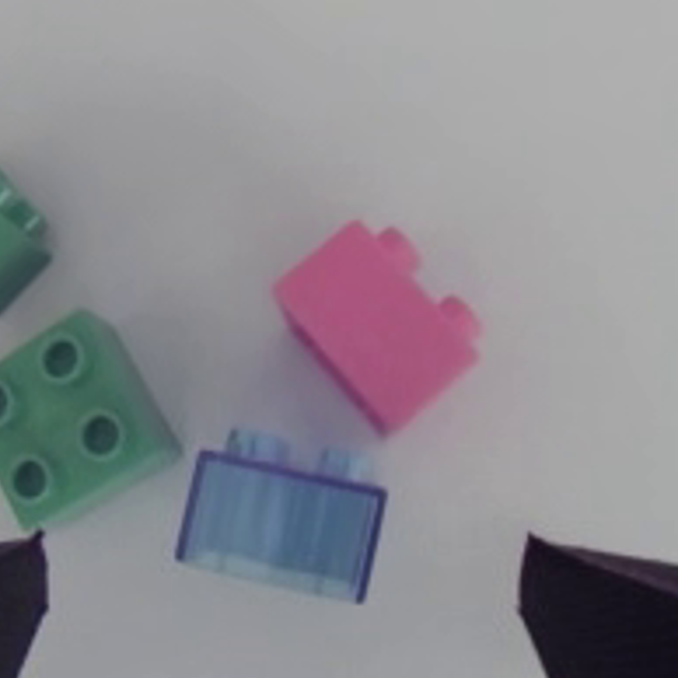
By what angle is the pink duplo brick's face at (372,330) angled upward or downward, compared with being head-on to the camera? 10° upward.
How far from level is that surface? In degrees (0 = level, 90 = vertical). 0°.
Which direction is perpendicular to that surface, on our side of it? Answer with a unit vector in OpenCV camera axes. [-0.03, -0.17, -0.99]
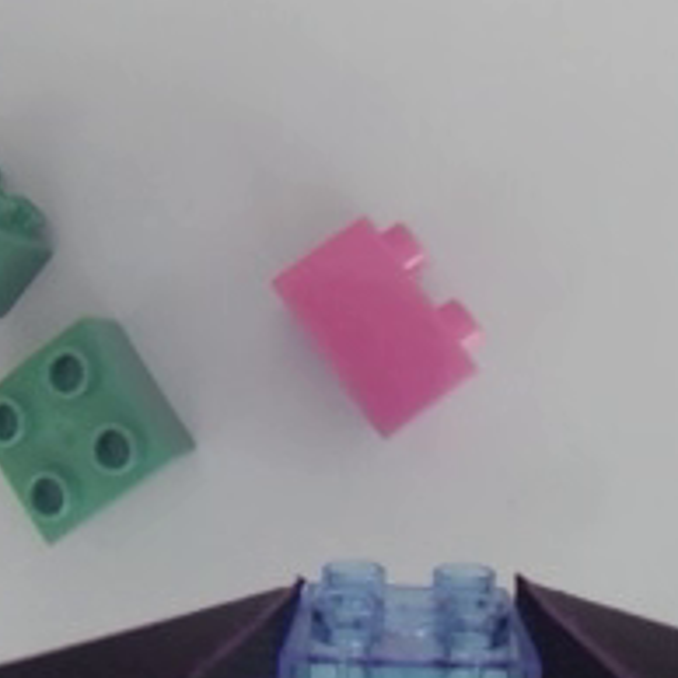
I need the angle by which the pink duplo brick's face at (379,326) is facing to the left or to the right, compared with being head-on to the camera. 1° to the left.
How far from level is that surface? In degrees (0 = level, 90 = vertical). 1°.
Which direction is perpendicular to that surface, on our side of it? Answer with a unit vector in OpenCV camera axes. [-0.07, -0.05, -1.00]
